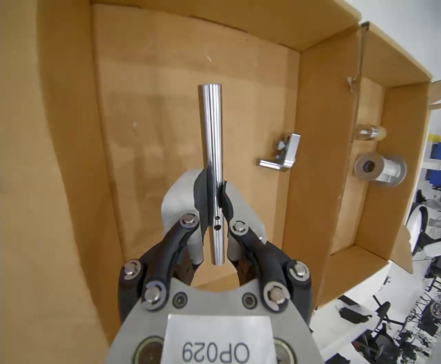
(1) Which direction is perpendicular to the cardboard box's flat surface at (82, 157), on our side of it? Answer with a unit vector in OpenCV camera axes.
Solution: (0.96, -0.07, 0.28)
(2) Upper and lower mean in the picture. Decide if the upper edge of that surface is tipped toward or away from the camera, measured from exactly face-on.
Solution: away from the camera
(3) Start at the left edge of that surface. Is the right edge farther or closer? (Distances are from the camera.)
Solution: farther
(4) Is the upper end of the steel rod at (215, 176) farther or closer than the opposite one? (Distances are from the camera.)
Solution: closer
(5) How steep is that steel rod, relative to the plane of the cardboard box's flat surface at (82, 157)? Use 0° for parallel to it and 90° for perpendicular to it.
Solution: 5°
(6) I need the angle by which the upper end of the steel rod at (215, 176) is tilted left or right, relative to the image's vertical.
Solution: 3° left
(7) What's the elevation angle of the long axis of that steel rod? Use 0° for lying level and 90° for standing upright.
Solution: 7°
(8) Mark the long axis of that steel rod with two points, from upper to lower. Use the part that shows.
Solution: (209, 83) and (220, 265)
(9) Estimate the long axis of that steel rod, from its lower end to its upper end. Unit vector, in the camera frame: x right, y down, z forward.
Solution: (-0.04, -0.92, -0.39)
